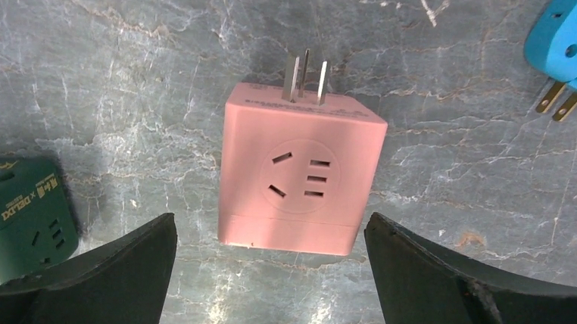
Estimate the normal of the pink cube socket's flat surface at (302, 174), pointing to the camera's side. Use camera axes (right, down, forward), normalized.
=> [0.07, 0.34, -0.94]
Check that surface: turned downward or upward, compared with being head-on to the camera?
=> Down
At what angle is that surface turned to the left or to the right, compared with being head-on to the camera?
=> 6° right
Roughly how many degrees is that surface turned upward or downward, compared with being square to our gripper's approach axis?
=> 27° up
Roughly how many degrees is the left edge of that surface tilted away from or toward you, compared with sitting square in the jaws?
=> 2° toward
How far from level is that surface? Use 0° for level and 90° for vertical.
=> 1°
